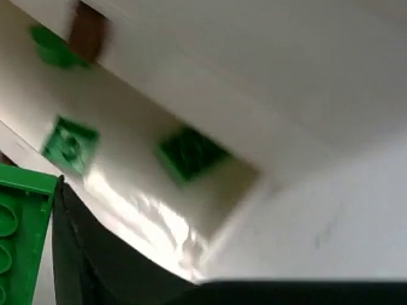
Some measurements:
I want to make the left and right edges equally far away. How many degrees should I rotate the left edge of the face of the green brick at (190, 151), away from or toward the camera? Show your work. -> Normal (right, down, forward): (0.19, -0.21, -0.96)
Result: turn it away from the camera by 10°
